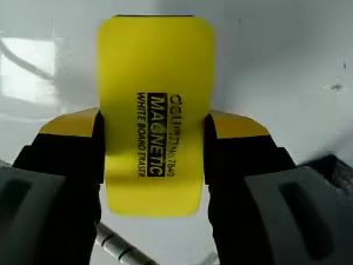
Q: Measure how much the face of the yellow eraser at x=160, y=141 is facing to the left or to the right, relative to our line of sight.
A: 0°
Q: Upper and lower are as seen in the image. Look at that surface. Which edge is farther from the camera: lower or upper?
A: Lower
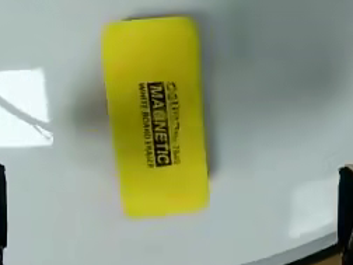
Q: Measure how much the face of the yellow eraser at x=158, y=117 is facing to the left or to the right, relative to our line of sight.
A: Right by 5°
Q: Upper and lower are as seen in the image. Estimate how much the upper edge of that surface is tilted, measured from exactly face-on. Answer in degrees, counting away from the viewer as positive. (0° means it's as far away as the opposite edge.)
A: -13
